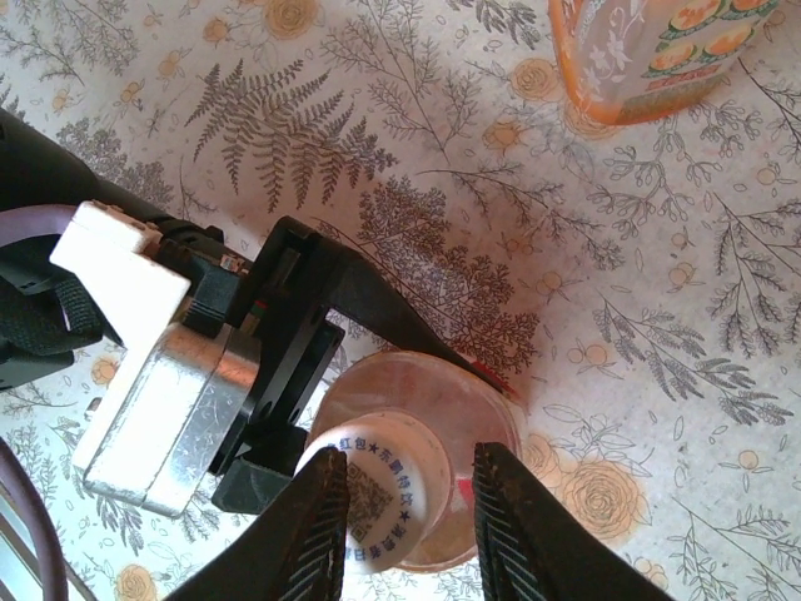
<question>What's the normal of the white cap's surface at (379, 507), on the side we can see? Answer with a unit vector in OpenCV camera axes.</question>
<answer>(-0.26, -0.11, -0.96)</answer>
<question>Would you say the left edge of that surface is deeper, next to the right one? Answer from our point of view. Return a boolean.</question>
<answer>true</answer>
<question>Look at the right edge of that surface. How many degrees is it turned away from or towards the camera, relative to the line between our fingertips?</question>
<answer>towards the camera by 14°</answer>
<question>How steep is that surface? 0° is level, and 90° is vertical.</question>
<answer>2°</answer>
